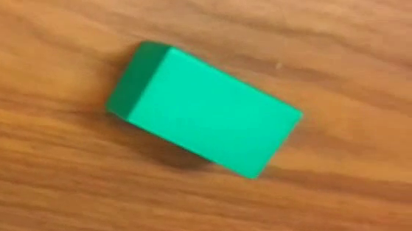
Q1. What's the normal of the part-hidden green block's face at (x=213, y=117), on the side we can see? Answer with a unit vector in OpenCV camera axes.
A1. (0.42, 0.20, -0.89)

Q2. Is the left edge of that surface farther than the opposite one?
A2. No

